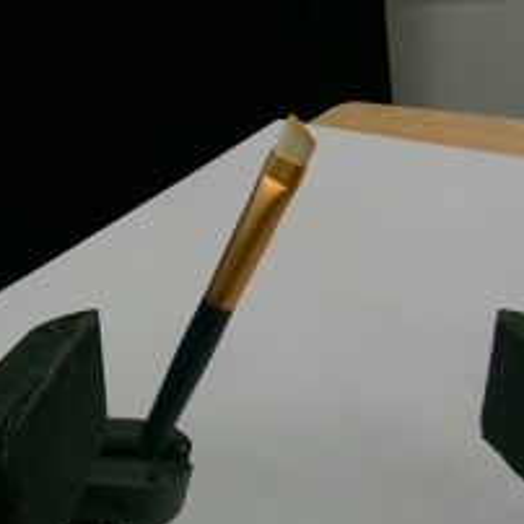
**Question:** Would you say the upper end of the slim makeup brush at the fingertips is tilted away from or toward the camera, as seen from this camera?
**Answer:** Toward

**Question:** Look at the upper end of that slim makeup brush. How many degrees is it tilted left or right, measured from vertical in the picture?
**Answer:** Right by 26°

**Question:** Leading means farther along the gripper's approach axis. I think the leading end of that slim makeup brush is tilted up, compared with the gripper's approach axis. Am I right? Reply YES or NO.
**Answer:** NO

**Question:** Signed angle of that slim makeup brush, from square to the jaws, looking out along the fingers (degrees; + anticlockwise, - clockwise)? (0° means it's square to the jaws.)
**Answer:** -24

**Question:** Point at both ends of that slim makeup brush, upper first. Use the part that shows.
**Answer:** (306, 121) and (143, 458)

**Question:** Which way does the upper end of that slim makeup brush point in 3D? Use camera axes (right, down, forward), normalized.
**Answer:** [0.41, -0.80, -0.44]

